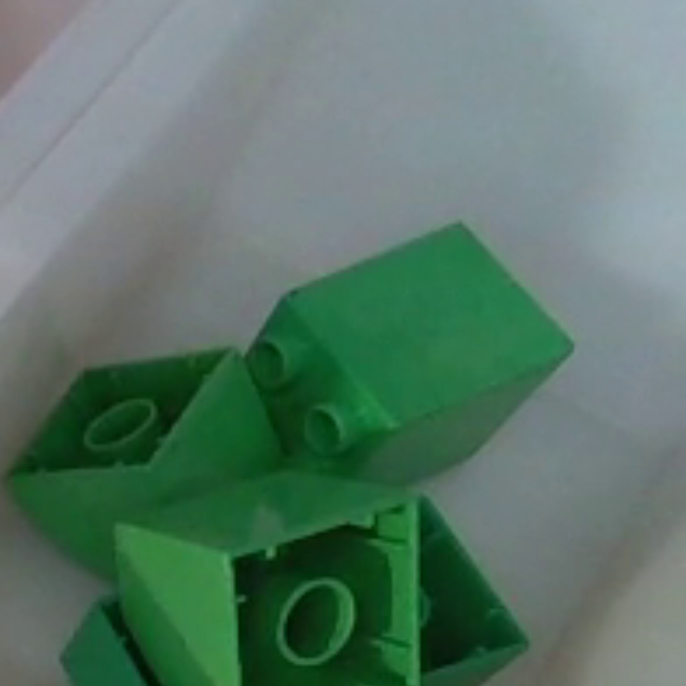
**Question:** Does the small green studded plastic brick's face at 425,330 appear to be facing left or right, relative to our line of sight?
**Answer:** right

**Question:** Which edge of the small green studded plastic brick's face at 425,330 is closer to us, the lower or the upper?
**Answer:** lower

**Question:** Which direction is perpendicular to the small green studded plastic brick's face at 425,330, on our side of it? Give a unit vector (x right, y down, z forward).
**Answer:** x=0.39, y=-0.61, z=-0.69

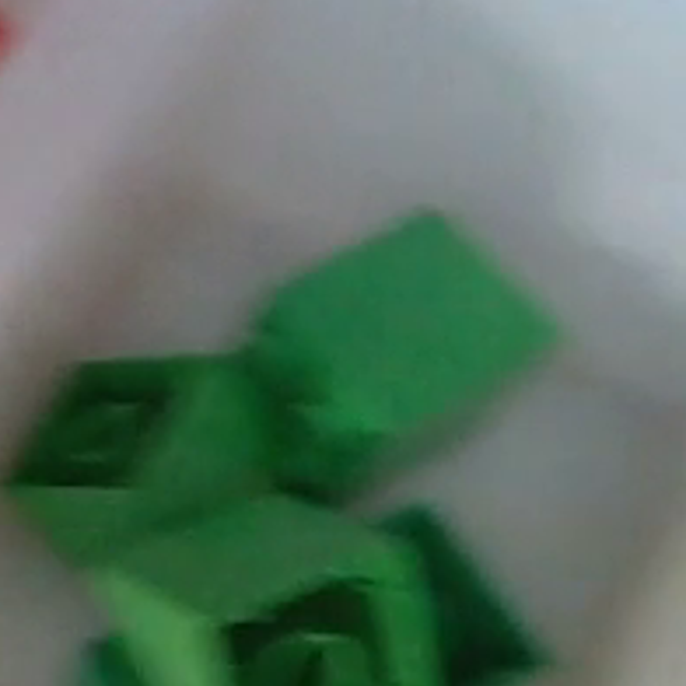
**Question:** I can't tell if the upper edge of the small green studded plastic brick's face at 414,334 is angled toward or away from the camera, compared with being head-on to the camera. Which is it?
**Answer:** away

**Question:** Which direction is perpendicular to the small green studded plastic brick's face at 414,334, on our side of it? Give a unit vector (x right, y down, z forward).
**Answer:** x=0.32, y=-0.52, z=-0.79

